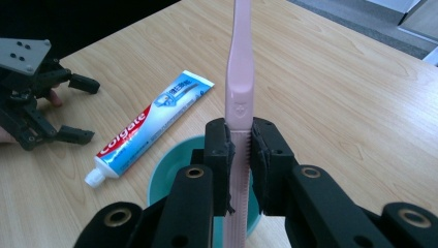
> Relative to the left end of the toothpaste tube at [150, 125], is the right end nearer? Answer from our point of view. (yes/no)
no
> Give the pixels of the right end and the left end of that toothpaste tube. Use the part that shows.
[204, 73] and [88, 184]
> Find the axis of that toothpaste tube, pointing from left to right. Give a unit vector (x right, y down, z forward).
(0.56, -0.67, 0.49)
